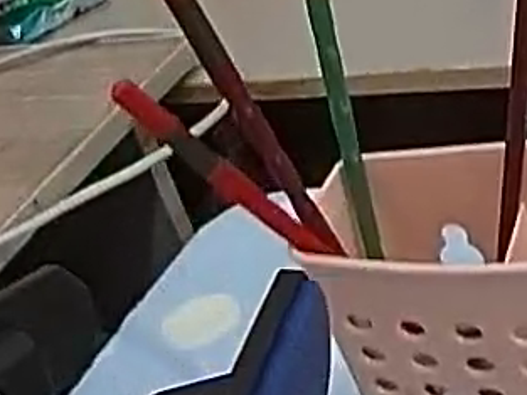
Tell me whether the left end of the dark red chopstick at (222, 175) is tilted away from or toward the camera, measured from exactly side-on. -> toward
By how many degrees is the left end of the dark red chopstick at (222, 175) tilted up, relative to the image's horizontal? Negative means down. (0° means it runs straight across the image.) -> 39
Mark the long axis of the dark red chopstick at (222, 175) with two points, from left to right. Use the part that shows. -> (114, 85) and (333, 262)
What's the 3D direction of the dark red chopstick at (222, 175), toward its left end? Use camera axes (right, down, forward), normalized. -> (-0.70, -0.55, -0.46)
